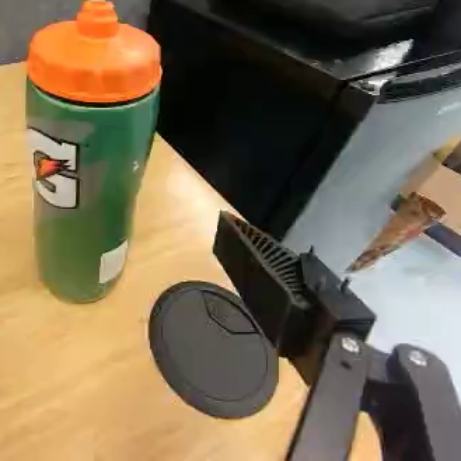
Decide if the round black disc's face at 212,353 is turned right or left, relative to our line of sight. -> Right
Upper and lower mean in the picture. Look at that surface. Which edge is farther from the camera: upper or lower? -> The upper edge
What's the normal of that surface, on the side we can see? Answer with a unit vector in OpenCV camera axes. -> [0.31, -0.62, -0.72]
